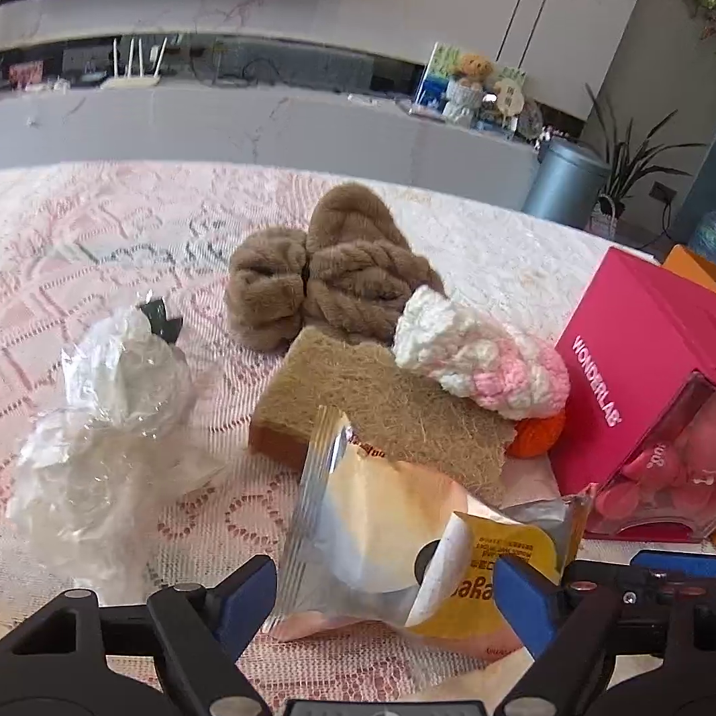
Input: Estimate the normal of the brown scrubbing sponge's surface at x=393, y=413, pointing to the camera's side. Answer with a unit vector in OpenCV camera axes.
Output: x=0.26, y=-0.67, z=-0.70
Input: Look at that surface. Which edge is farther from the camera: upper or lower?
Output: Upper.
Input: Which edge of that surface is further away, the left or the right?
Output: Right.
